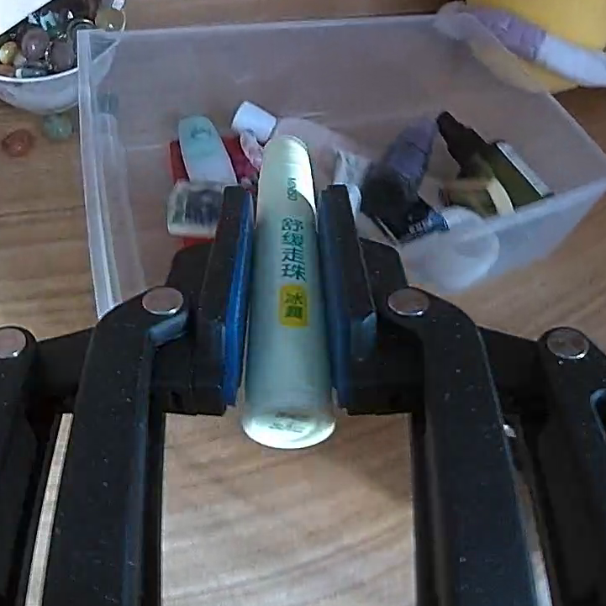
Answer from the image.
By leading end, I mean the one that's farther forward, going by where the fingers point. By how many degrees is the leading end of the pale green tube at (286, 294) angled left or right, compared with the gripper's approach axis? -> 0 degrees
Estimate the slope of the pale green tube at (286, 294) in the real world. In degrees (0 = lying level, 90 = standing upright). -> 13 degrees
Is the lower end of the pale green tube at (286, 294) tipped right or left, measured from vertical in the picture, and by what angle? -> 0 degrees
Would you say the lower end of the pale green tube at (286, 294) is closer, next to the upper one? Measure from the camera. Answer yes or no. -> yes
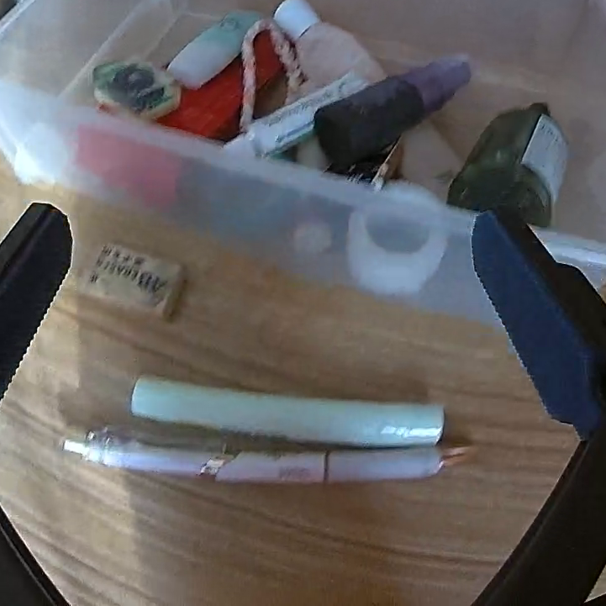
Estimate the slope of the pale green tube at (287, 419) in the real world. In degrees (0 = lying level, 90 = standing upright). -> 0 degrees
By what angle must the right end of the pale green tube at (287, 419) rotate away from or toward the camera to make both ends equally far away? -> turn it 2 degrees away from the camera
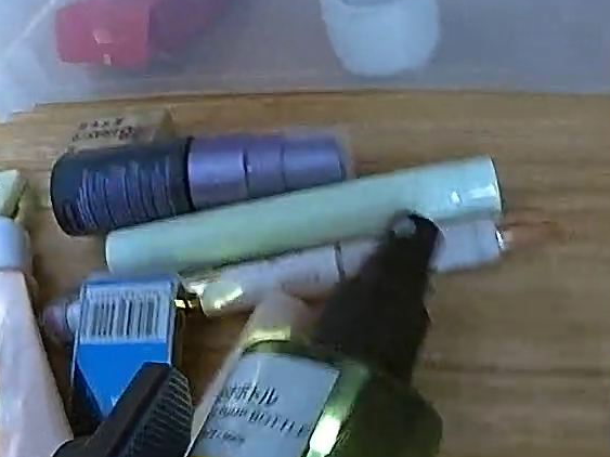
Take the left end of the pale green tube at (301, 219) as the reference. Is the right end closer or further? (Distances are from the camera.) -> closer
